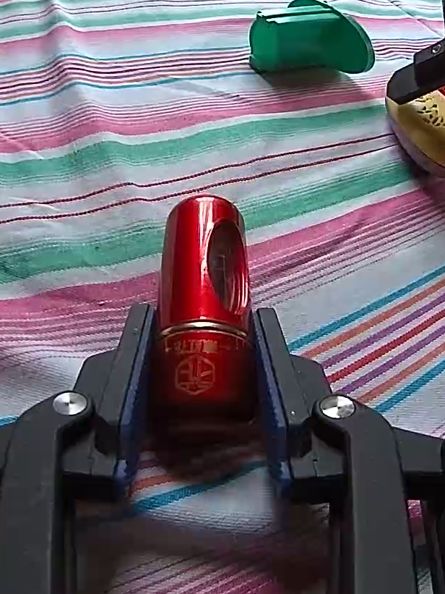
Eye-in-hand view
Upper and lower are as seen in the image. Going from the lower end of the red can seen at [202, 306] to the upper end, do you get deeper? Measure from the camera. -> Yes
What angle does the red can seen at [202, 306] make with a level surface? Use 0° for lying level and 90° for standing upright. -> 4°
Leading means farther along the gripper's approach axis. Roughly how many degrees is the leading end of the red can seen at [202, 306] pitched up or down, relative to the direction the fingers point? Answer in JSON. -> {"direction": "up", "degrees": 34}
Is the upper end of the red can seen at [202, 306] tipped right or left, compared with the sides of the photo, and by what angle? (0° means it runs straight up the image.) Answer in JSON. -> {"direction": "right", "degrees": 2}
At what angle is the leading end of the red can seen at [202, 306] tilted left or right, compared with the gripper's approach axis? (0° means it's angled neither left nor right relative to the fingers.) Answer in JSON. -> {"direction": "right", "degrees": 3}
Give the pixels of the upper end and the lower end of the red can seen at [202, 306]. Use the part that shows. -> [206, 195] and [197, 417]
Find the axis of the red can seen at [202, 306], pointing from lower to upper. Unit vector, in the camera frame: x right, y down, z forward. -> x=0.01, y=-0.87, z=0.49
